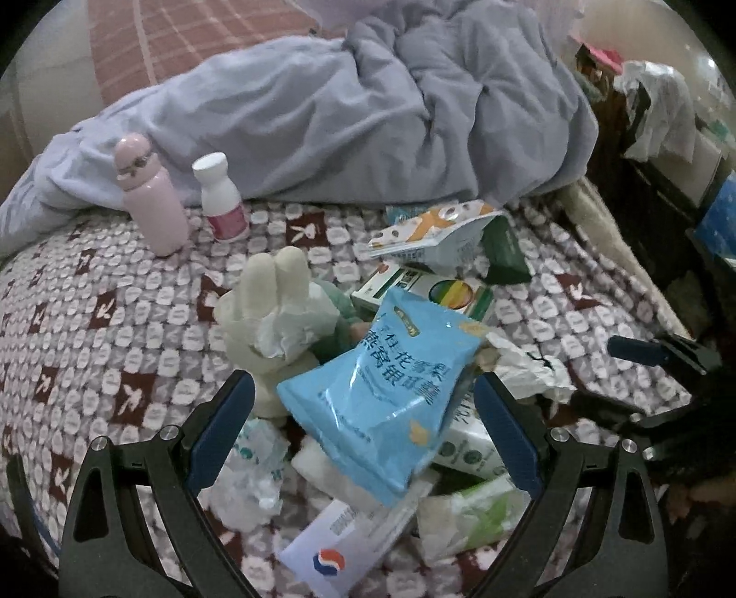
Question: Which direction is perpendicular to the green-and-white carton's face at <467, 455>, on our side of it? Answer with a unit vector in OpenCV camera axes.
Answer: x=-0.30, y=0.14, z=-0.94

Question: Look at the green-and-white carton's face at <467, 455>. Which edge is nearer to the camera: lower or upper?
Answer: the upper edge

